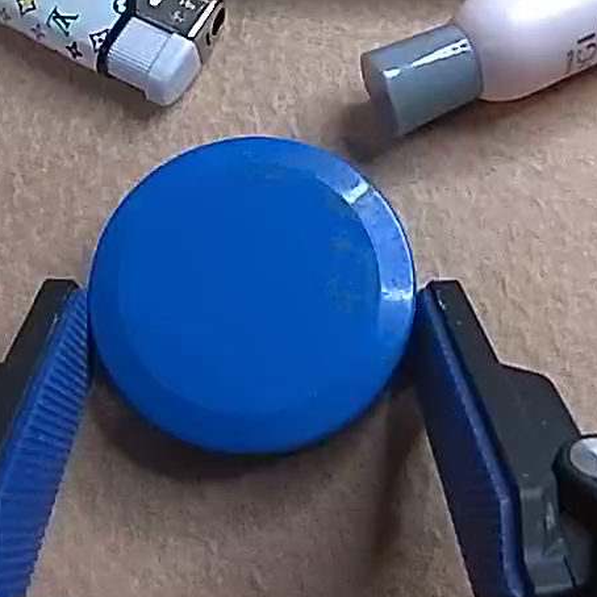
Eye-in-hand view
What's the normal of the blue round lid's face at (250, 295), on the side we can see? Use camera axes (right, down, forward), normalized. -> (-0.05, -0.10, -0.99)
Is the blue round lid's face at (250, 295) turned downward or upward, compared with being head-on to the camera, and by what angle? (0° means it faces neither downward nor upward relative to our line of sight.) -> up by 6 deg
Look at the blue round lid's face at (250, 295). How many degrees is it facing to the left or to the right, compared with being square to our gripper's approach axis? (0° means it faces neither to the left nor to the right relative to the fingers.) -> left by 8 deg
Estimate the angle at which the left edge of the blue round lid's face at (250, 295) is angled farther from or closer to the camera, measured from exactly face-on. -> farther by 6 deg
